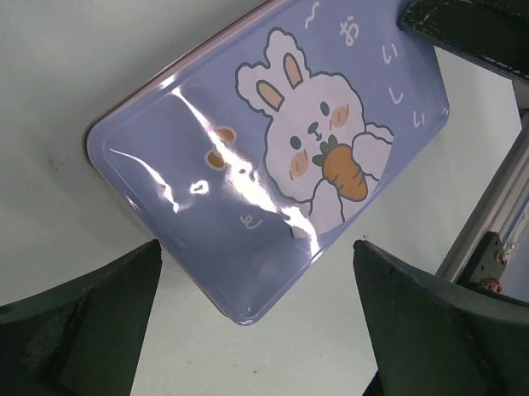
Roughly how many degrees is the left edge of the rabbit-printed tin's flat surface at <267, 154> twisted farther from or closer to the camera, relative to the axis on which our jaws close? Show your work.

Normal (right, down, forward): x=0.49, y=0.11, z=-0.87
Line between the fingertips: x=1.00, y=-0.01, z=0.01
Result: 28 deg closer to the camera

